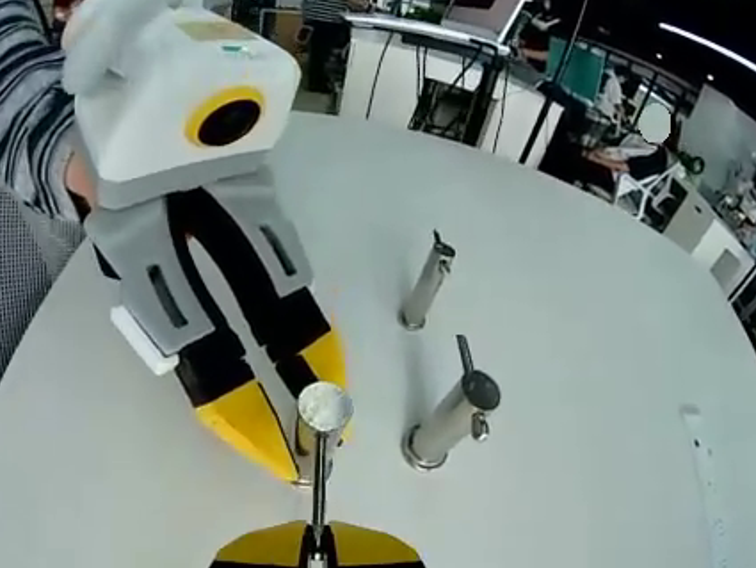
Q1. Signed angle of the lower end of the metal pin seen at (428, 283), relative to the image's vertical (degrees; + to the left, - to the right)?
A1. 26

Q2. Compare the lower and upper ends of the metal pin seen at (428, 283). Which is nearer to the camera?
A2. upper

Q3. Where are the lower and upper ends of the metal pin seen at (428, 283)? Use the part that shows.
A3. (406, 328) and (449, 238)

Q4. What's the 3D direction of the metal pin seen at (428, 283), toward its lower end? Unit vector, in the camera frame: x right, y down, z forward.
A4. (-0.26, 0.71, 0.65)

